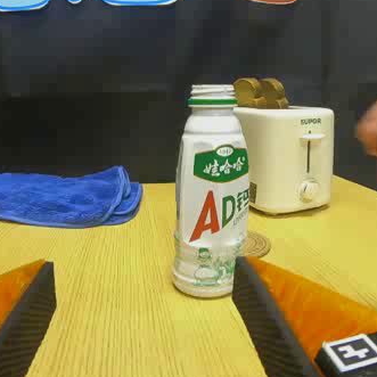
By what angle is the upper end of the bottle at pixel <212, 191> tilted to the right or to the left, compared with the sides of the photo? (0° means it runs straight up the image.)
4 degrees right

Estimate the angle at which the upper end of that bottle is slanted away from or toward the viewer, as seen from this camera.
16 degrees toward

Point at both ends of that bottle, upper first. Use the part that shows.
<217, 84> and <201, 296>

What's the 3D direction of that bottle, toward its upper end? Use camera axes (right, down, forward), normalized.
x=0.05, y=-0.97, z=-0.24

